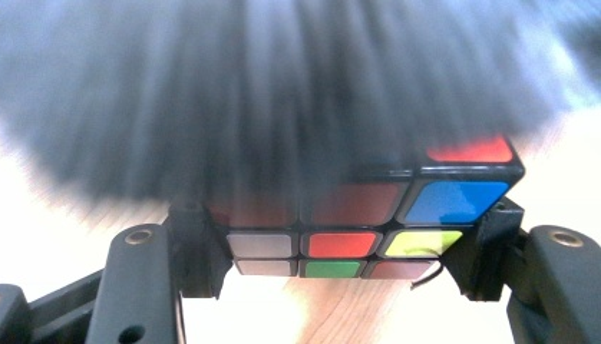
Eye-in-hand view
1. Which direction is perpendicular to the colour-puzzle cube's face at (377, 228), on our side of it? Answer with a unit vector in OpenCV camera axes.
x=0.00, y=0.73, z=-0.68
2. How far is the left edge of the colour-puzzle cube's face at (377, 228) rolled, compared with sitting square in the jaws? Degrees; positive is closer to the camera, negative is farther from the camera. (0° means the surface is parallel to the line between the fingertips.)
-1
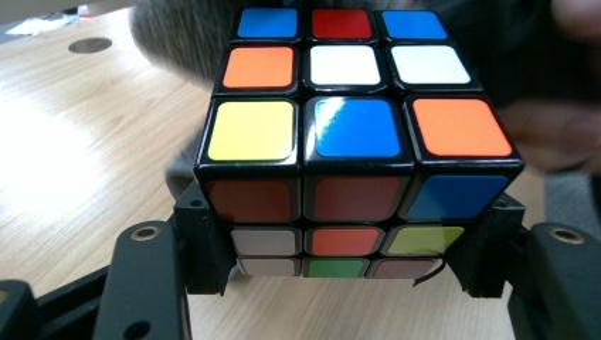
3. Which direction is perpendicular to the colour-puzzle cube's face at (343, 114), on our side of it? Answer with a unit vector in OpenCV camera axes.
x=0.00, y=-0.53, z=-0.85
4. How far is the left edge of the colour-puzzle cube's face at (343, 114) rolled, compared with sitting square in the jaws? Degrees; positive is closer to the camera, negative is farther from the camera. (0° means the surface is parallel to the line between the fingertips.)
0
